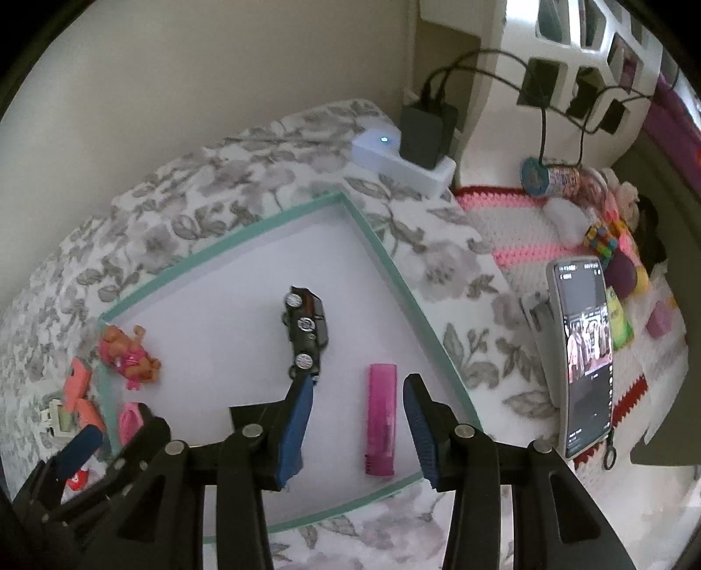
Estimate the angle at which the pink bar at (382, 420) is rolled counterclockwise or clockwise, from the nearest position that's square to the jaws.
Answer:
4° clockwise
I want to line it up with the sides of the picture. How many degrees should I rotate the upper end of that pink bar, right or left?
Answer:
Turn it 3° left
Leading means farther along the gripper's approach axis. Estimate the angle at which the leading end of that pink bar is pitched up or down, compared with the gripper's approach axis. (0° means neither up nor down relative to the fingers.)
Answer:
52° up
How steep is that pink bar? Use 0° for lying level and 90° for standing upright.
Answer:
1°
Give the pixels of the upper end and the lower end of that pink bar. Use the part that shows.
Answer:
(384, 363) and (379, 475)
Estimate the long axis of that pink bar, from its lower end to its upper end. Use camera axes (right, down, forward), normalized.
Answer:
(0.06, -0.88, 0.47)
